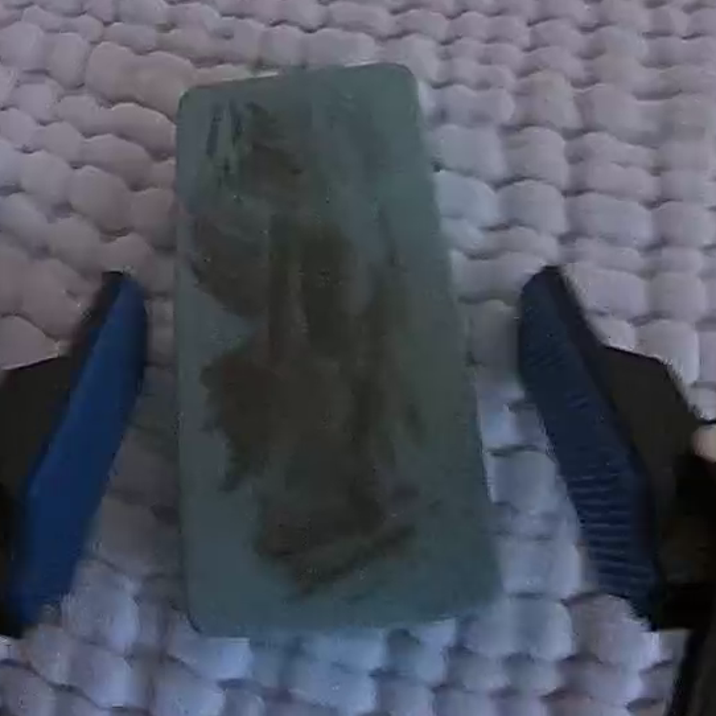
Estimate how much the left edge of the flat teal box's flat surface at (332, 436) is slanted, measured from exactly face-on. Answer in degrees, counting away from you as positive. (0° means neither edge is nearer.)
-1
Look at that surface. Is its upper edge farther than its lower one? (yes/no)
yes
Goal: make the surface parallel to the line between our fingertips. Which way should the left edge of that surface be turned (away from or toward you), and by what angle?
turn it 1° away from me
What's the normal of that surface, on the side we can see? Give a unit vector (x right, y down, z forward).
x=0.04, y=-0.26, z=-0.96
